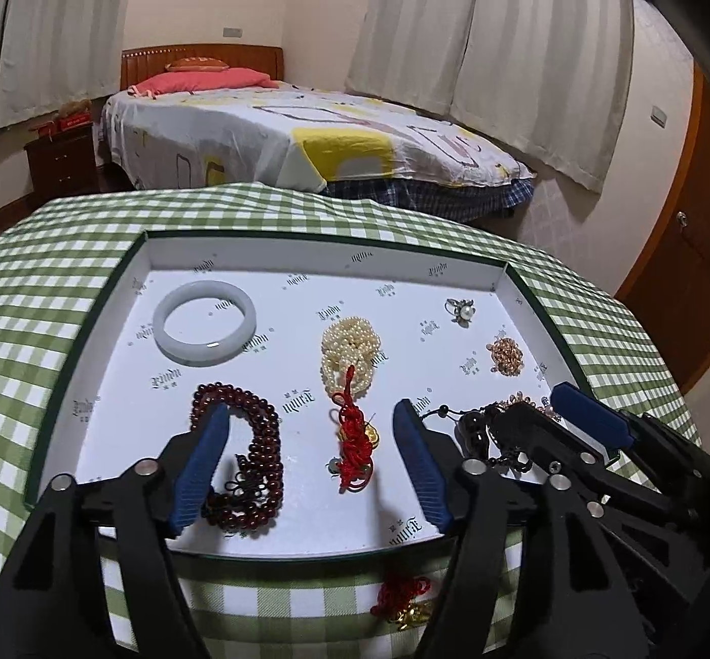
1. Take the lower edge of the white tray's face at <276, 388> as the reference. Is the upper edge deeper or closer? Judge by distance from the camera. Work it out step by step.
Normal (right, down, forward): (0.23, -0.68, -0.70)
Result: deeper
